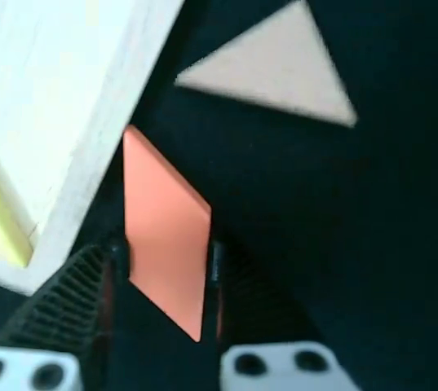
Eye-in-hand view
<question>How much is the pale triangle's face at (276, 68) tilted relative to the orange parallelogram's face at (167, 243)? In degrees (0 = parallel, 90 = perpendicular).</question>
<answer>8 deg</answer>
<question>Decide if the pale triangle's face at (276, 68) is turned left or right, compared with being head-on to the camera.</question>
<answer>Right</answer>
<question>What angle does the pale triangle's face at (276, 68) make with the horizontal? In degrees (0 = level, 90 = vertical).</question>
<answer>1 deg</answer>
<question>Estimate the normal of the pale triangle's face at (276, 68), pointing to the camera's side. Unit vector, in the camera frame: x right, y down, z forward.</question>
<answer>x=0.11, y=0.41, z=-0.91</answer>
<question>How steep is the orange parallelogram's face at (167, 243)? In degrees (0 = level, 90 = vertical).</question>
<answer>8 deg</answer>
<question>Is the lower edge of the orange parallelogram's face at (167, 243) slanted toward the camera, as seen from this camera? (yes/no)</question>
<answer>No</answer>
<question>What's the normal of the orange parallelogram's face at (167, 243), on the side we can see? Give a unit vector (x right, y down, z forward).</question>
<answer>x=-0.02, y=0.46, z=-0.89</answer>
